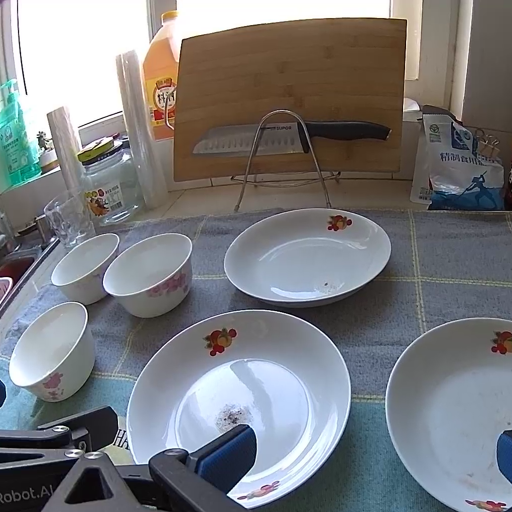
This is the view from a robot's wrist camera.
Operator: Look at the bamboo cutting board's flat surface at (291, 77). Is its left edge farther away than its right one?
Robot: Yes
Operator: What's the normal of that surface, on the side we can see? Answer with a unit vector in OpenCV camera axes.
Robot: [-0.30, 0.19, -0.94]
